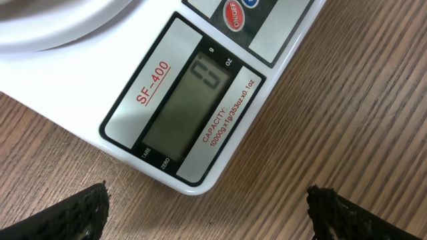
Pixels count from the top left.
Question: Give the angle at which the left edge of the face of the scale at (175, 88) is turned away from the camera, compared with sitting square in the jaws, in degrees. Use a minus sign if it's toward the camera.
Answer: -11

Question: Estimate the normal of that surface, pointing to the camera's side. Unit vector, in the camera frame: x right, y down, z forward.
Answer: [0.19, 0.07, -0.98]

